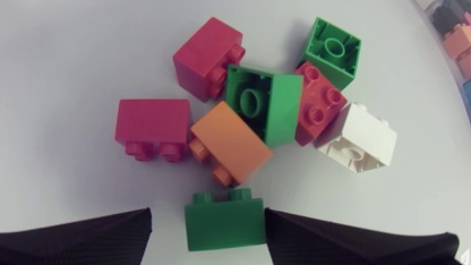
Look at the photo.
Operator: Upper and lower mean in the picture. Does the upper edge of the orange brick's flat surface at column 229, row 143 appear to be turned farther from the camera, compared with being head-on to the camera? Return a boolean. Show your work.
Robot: Normal (right, down, forward): x=0.07, y=-0.23, z=-0.97
Result: true
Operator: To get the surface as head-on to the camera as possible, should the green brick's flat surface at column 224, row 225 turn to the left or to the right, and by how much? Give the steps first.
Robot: Normal (right, down, forward): x=0.11, y=-0.22, z=-0.97
Result: turn it left by 4 deg
